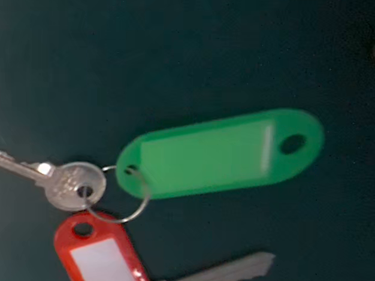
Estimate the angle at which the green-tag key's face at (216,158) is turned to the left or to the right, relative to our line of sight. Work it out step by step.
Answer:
Normal (right, down, forward): x=0.34, y=0.31, z=-0.89
Result: To the right by 23 degrees
